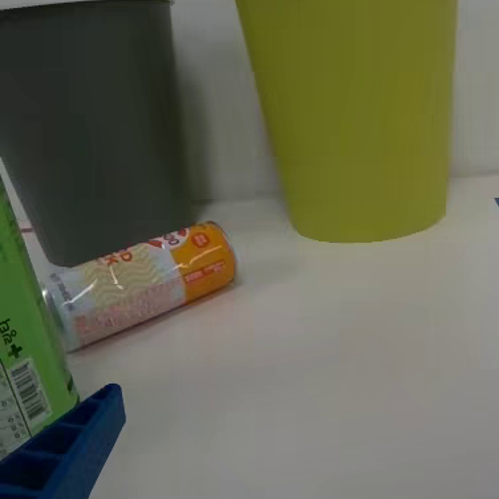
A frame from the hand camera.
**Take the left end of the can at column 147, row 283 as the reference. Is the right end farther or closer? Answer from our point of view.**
Farther

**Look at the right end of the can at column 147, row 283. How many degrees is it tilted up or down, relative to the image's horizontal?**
Up by 22°

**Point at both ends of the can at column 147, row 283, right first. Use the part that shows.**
column 231, row 248 and column 54, row 322

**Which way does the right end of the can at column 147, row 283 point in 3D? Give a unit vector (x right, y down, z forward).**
x=0.82, y=-0.35, z=0.45

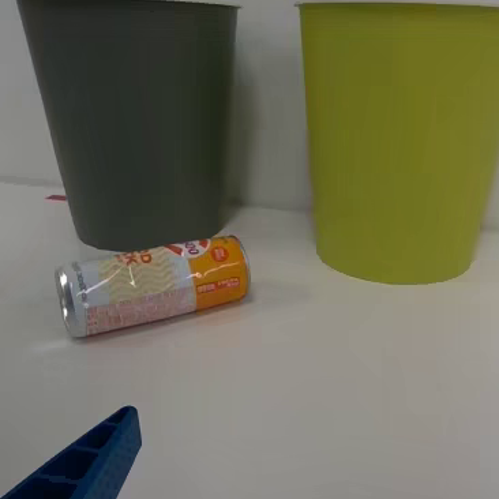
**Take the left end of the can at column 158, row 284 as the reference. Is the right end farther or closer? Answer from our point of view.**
Farther

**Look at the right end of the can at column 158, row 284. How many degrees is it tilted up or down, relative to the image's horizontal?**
Up by 12°

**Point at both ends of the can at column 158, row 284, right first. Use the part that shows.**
column 248, row 265 and column 60, row 306

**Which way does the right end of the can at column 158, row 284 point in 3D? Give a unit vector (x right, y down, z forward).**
x=0.91, y=-0.19, z=0.37

